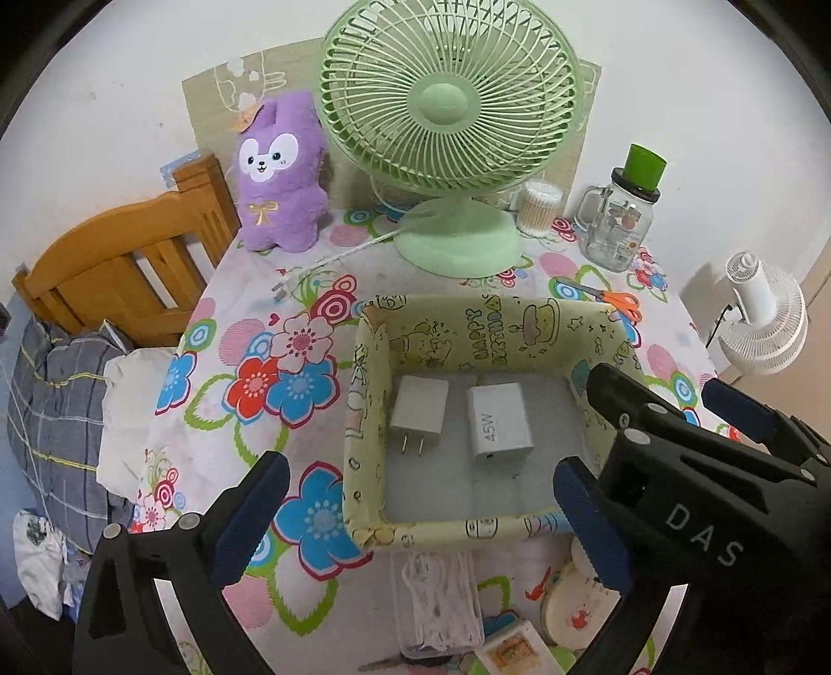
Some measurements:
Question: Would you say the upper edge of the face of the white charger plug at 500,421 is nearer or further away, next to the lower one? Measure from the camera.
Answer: further away

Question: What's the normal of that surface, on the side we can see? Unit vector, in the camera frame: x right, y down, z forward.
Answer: (-0.04, -0.62, -0.78)

